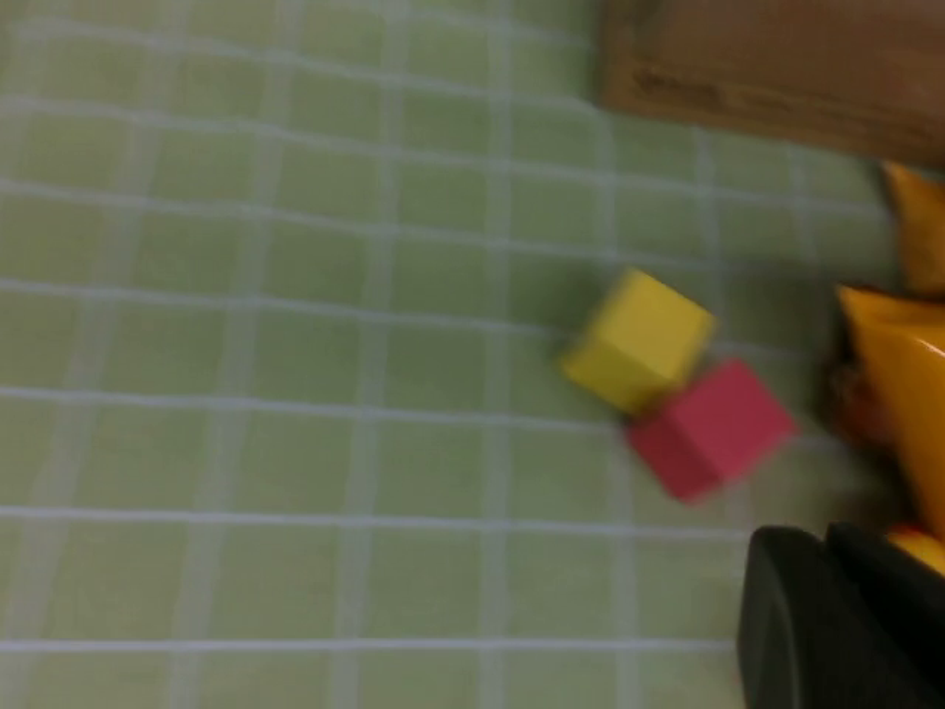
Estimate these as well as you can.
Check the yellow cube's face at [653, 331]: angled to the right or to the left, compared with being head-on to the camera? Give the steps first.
Normal (right, down, forward): (0.23, -0.41, -0.88)
Result: Right
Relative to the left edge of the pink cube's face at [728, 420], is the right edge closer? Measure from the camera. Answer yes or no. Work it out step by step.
Normal (right, down, forward): (0.24, -0.41, -0.88)
Result: No
